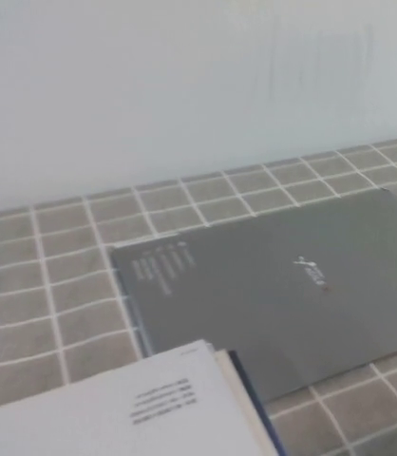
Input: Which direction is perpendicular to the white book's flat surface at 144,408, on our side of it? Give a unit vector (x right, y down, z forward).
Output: (-0.05, -0.85, -0.53)
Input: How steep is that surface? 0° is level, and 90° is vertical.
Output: 1 deg
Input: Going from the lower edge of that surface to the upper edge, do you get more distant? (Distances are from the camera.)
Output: Yes
